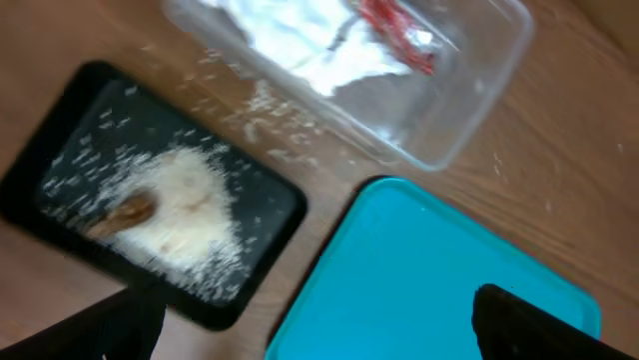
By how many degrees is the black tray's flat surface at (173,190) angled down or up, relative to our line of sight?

down by 7°

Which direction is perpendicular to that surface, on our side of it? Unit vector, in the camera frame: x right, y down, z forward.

x=0.16, y=0.08, z=-0.98

